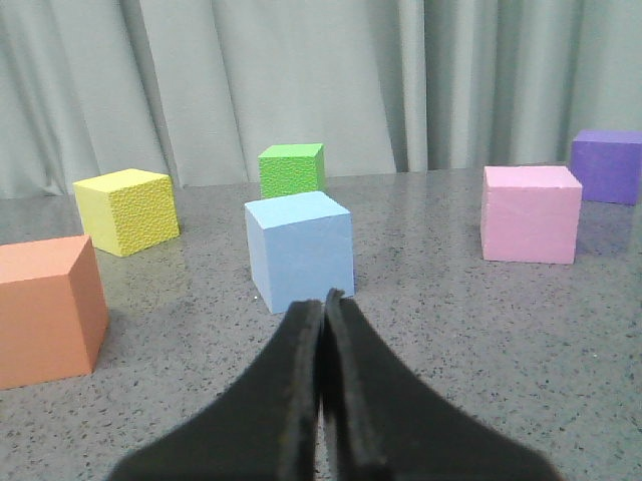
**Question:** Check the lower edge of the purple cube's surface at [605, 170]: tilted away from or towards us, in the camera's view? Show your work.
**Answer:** Normal (right, down, forward): x=-0.55, y=0.35, z=-0.75
Result: Away from us

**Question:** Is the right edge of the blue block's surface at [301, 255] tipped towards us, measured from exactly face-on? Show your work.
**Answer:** Normal (right, down, forward): x=0.34, y=0.32, z=-0.88
Result: No

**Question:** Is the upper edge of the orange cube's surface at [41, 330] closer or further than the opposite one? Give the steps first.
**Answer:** Normal (right, down, forward): x=0.26, y=0.36, z=-0.90
Result: Closer

